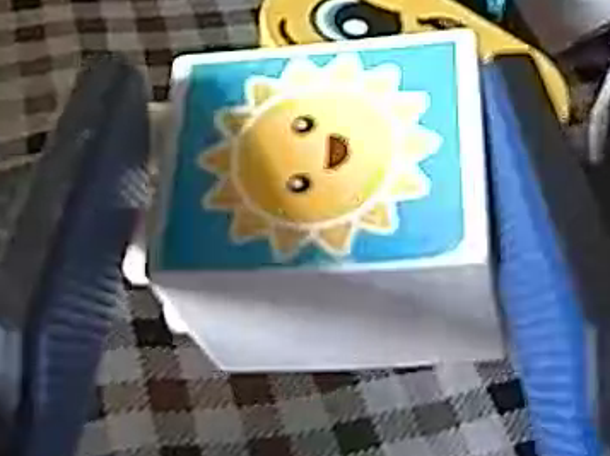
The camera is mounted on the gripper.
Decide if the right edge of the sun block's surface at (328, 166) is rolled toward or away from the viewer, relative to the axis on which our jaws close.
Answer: Toward
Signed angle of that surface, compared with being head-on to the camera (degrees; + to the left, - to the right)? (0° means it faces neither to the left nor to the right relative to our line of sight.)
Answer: 11
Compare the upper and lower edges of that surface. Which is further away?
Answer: Upper
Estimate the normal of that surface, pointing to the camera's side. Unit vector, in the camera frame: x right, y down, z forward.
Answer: x=-0.19, y=-0.40, z=-0.89
